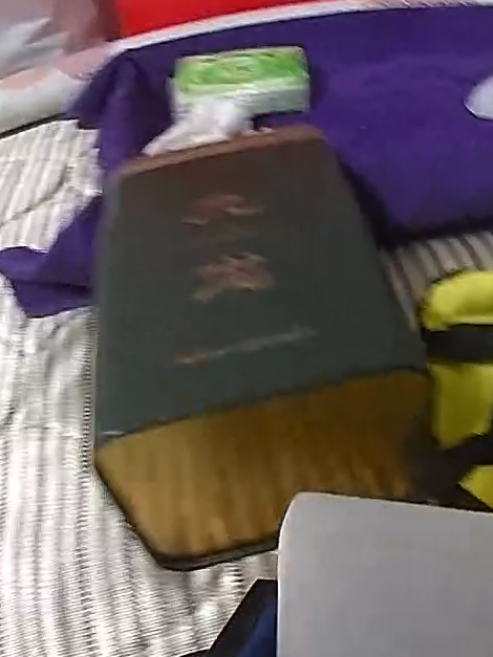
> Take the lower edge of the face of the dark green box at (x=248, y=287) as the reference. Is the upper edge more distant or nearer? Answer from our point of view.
More distant
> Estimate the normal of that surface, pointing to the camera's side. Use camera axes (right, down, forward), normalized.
x=-0.17, y=-0.71, z=-0.68
